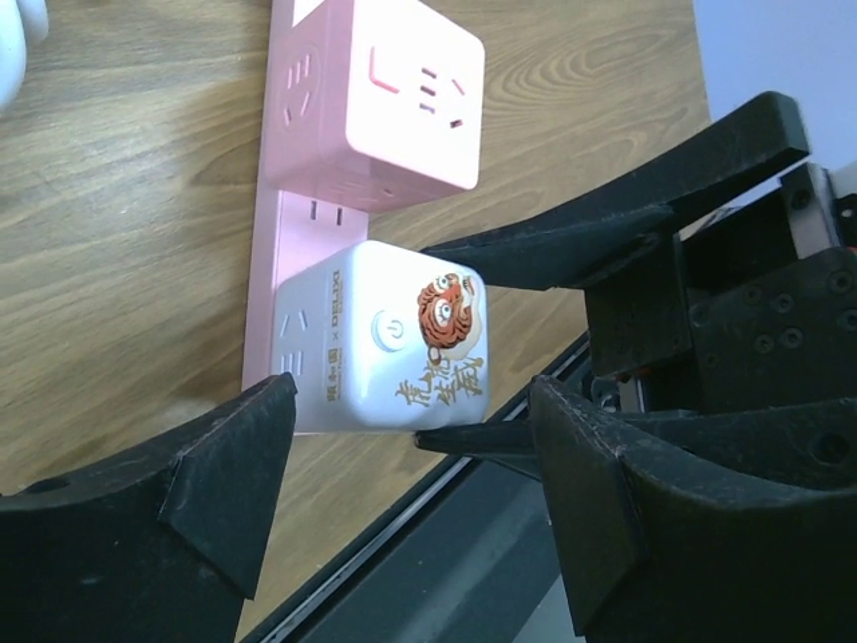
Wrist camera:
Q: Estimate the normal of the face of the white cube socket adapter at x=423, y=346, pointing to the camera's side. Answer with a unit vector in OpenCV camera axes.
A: [0.61, -0.18, -0.77]
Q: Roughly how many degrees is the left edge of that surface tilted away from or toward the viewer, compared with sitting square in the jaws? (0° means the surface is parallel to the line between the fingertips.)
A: Toward the viewer by 38 degrees.
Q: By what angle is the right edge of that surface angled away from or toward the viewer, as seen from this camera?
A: Away from the viewer by 37 degrees.
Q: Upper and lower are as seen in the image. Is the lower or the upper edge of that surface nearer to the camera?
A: The lower edge.
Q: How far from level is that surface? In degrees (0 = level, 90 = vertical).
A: 11 degrees.
